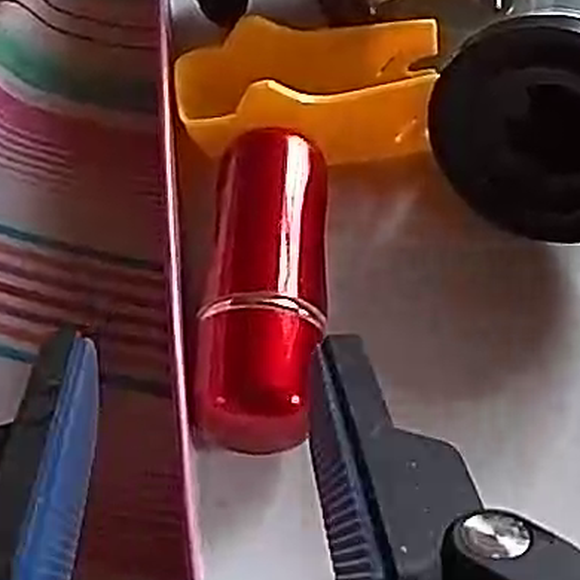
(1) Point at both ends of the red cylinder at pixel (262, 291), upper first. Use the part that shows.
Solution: (286, 130) and (237, 452)
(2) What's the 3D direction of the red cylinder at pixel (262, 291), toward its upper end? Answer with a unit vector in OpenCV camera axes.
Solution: (0.11, -0.84, 0.54)
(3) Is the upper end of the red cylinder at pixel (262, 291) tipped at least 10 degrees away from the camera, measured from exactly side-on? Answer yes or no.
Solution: yes
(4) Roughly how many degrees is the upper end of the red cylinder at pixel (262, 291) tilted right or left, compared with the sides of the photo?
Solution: right by 9 degrees
